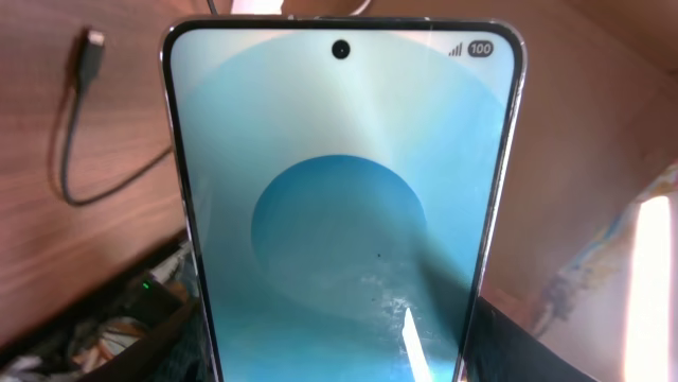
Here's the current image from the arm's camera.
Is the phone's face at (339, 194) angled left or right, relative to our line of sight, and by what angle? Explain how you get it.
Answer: Normal (right, down, forward): (0.01, 0.32, -0.95)
Result: 0 deg
